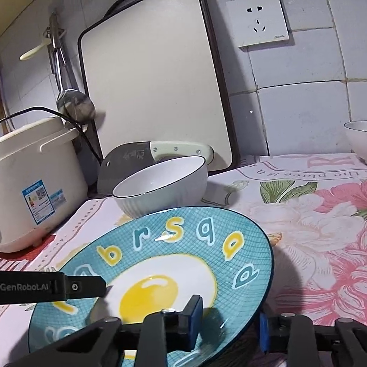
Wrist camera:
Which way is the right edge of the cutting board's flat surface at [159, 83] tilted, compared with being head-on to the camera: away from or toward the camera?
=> Toward
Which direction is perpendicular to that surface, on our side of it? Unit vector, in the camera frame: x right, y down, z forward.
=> [-0.42, 0.26, -0.87]
